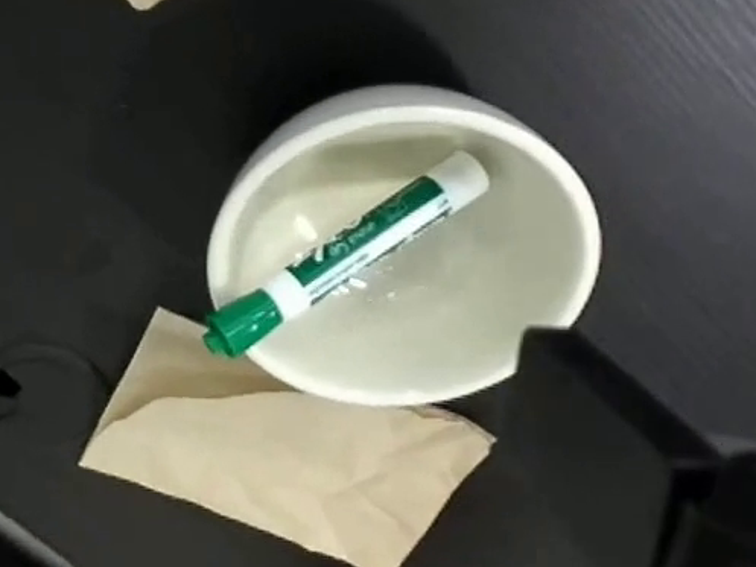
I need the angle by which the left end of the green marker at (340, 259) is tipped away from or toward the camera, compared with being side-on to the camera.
18° toward the camera
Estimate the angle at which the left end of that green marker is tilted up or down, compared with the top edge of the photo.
34° down
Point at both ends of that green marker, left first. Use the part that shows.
(208, 348) and (480, 164)
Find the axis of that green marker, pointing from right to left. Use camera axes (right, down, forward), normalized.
(-0.77, 0.56, -0.32)
